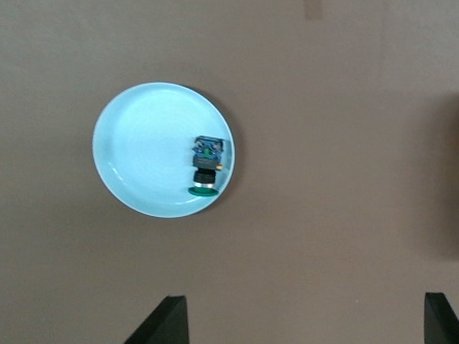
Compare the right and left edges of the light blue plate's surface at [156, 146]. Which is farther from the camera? The left edge
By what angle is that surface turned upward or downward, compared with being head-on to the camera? 11° downward
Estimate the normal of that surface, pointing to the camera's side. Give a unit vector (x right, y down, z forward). x=-0.18, y=0.24, z=-0.96
